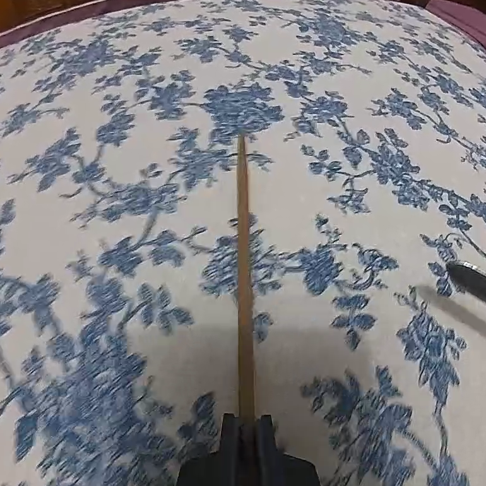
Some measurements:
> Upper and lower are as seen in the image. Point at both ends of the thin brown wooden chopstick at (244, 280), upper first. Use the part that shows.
(241, 134) and (248, 427)
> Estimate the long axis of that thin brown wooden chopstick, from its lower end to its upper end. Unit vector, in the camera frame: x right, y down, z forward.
(-0.02, -0.79, 0.62)
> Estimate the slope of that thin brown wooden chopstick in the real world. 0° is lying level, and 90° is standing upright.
0°
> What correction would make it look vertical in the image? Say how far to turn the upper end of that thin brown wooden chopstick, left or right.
turn it 1° right
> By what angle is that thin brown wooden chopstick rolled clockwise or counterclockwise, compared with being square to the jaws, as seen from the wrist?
2° counterclockwise
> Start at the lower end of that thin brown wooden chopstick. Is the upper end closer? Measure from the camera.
nope
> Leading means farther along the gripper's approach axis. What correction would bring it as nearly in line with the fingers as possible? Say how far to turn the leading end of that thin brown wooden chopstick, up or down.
turn it 49° down
